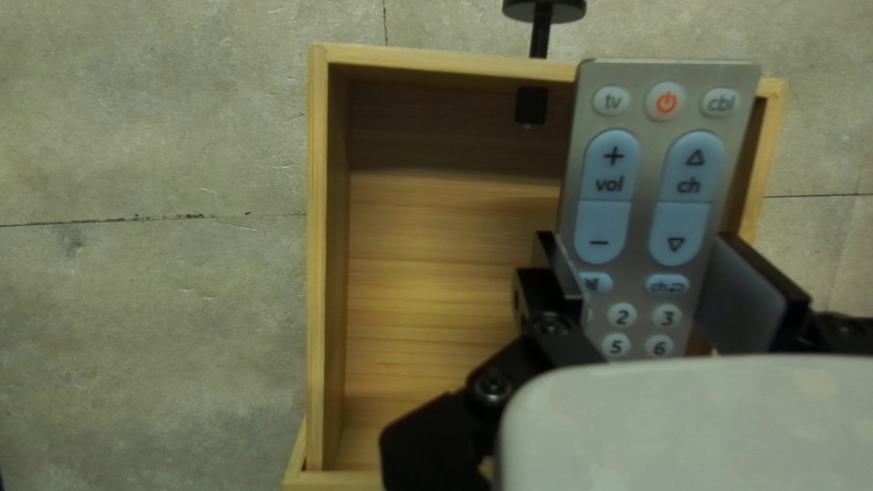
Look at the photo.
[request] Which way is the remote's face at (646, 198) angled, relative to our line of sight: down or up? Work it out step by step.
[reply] Normal (right, down, forward): x=-0.03, y=0.41, z=-0.91
Result: down
